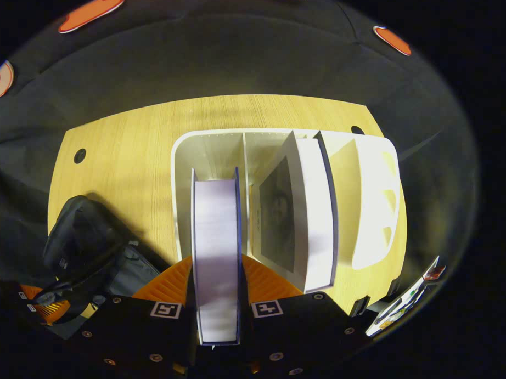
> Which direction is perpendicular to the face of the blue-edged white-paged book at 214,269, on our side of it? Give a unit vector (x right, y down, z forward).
x=0.19, y=-0.31, z=-0.93
